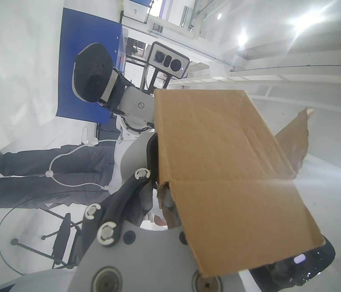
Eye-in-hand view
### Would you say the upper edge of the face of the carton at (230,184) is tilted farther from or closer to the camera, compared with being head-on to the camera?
Farther from the camera.

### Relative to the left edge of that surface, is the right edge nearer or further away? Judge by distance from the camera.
Further away.

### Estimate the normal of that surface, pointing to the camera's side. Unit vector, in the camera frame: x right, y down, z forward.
x=0.11, y=-0.57, z=-0.82

